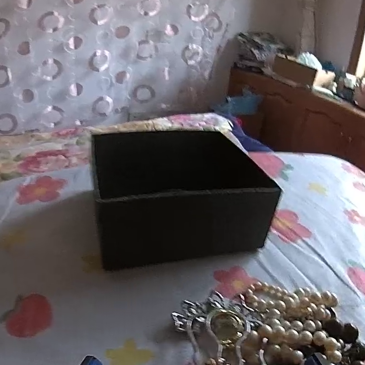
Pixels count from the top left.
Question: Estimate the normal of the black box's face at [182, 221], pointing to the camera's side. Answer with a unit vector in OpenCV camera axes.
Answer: (0.29, 0.47, -0.84)

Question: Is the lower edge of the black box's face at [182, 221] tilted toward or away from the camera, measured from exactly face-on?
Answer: Away.

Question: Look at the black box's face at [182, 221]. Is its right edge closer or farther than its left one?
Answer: Farther.

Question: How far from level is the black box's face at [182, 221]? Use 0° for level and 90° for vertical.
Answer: 90°.

